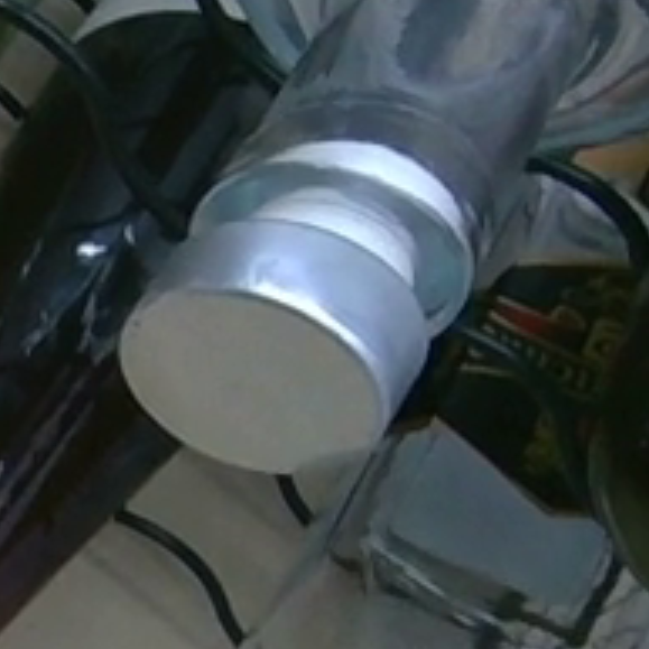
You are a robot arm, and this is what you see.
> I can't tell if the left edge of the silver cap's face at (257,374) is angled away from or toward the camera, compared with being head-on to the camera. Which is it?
Away from the camera
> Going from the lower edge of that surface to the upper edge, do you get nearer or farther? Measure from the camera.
Nearer
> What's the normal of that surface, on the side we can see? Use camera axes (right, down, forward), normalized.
[-0.32, 0.59, -0.74]
